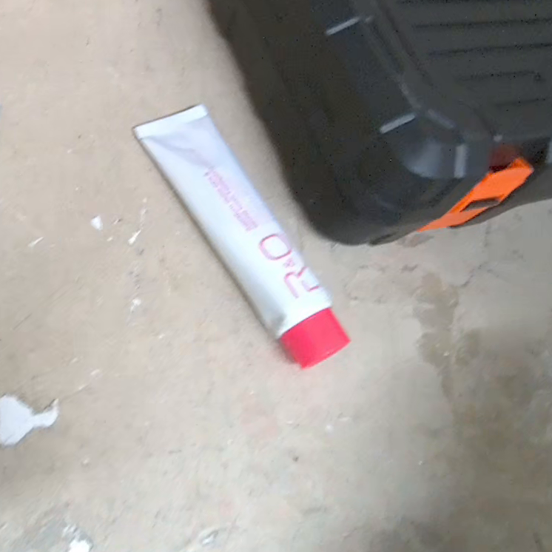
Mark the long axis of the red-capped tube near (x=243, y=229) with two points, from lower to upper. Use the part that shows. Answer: (x=326, y=359) and (x=162, y=104)
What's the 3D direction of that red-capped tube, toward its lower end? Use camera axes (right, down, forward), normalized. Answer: x=0.52, y=0.80, z=-0.30
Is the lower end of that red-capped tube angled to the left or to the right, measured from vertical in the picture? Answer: Right
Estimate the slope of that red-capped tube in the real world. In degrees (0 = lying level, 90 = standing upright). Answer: 8 degrees
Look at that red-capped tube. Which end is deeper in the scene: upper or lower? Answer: Upper
